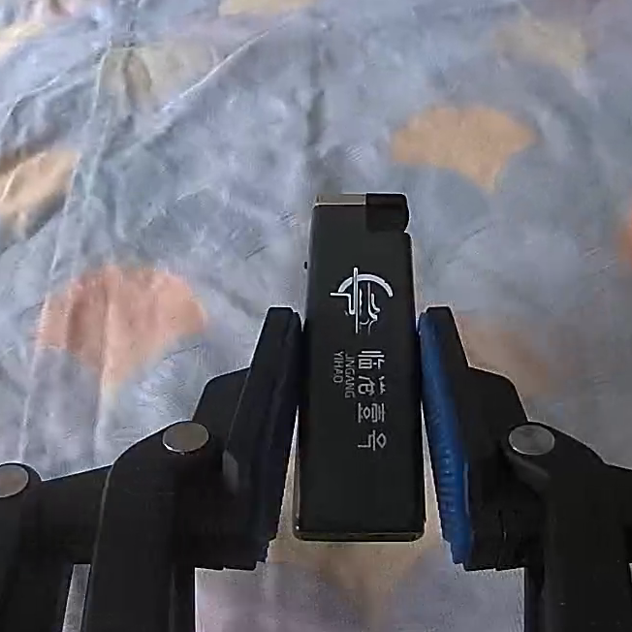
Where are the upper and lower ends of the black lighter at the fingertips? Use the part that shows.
(x=358, y=195) and (x=363, y=540)
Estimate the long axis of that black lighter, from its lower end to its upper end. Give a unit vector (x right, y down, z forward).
x=0.04, y=-0.85, z=0.53
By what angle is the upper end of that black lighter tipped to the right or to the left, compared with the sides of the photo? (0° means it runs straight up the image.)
1 degree left
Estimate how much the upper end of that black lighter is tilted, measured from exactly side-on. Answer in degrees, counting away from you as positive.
29
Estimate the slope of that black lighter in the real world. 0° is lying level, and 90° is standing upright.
1 degree
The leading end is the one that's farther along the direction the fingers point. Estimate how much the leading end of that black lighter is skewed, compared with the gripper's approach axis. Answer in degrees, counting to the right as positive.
0
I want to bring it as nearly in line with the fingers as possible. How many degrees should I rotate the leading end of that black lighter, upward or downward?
turn it 29 degrees down
